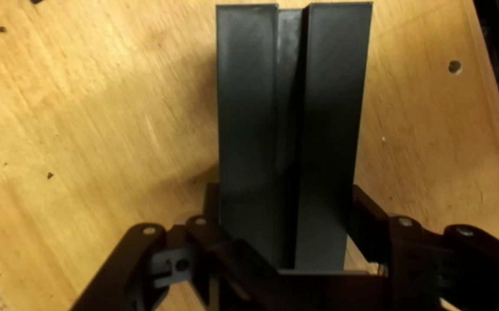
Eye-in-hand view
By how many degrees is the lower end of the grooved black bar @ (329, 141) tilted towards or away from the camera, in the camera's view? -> Away by 19°.
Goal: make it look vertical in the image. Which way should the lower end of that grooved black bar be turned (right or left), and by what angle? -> Turn it right by 5°.
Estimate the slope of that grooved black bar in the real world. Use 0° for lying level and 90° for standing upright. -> 9°.
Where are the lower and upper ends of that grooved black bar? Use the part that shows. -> (317, 272) and (342, 2)
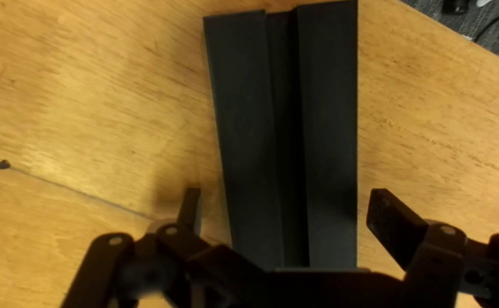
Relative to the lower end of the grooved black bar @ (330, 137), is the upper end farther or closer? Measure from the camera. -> Closer.
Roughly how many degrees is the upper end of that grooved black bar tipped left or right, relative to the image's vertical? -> Left by 1°.
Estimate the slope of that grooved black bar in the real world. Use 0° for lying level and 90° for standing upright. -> 1°.
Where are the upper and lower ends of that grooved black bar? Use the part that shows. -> (327, 1) and (333, 269)
